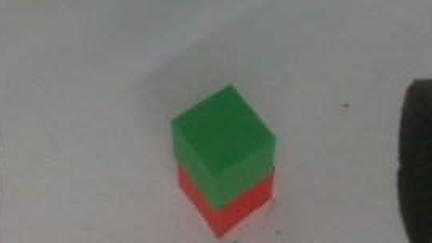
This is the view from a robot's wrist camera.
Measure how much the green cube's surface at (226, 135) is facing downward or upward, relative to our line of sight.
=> 29° up
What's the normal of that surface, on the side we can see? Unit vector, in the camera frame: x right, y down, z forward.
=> (-0.02, -0.51, -0.86)
